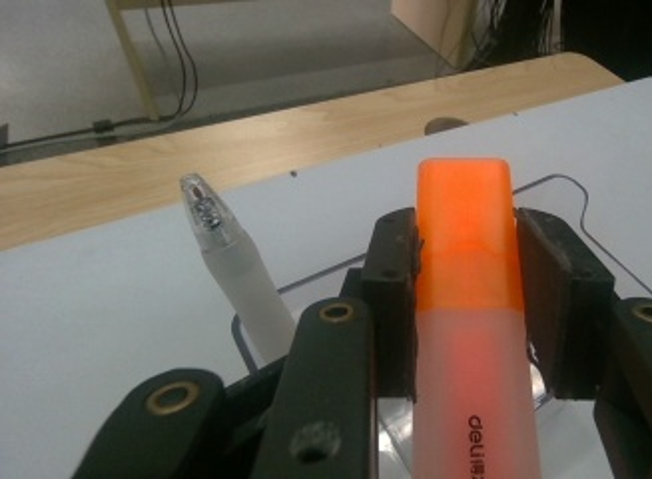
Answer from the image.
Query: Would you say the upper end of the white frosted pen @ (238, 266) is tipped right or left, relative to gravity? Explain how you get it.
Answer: Ends: upper (187, 175); lower (286, 353)
Axis, lower to upper (right, down, forward): (-0.36, -0.86, -0.36)
Up: (-0.03, -0.66, -0.75)
Result: Left
